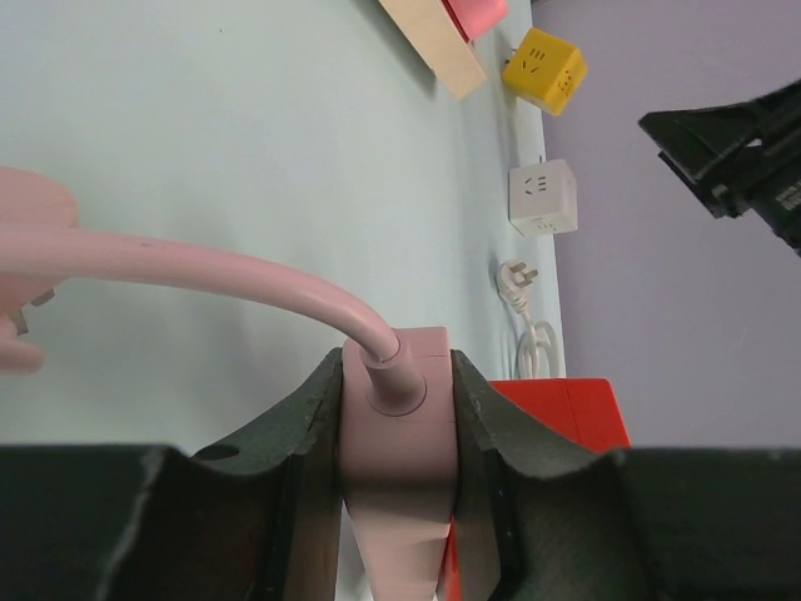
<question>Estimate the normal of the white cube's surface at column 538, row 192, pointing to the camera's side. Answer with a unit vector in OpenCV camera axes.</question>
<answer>x=-0.53, y=-0.02, z=-0.85</answer>
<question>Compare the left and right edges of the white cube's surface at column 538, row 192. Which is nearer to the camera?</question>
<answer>The right edge.</answer>
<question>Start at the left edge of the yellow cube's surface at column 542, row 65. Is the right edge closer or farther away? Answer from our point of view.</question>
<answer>Closer.</answer>
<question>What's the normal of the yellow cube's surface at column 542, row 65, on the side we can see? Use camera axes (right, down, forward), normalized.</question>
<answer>x=-0.56, y=0.09, z=-0.83</answer>
